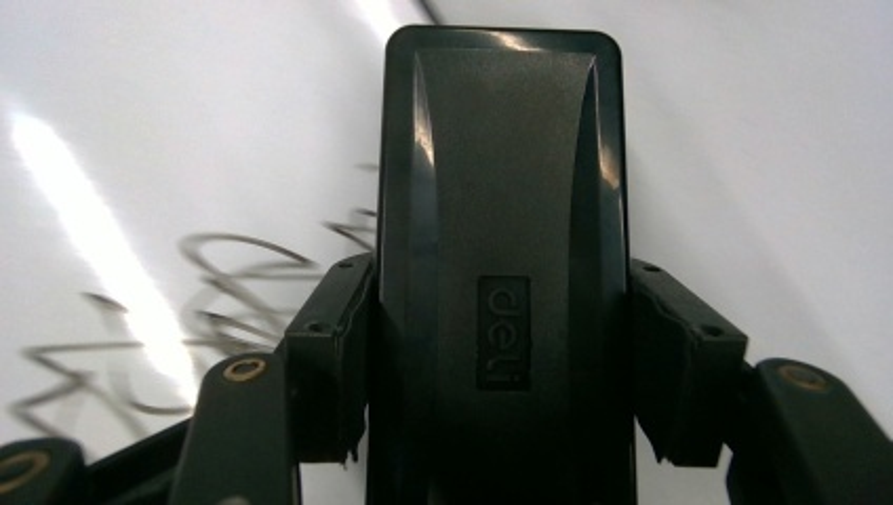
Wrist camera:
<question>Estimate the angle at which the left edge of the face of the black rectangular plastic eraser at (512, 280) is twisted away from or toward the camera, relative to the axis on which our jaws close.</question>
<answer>Away by 1 degree.</answer>
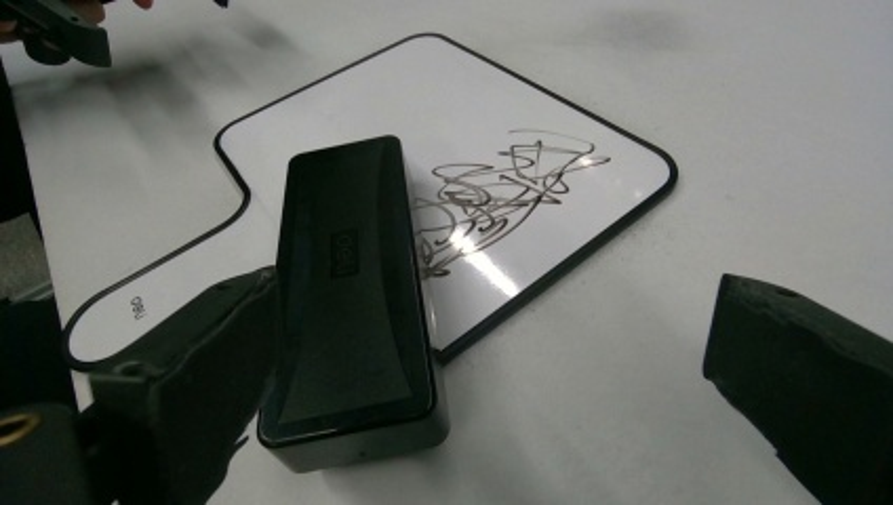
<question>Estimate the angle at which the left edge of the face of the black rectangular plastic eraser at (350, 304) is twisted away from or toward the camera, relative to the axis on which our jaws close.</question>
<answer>Away by 8 degrees.</answer>
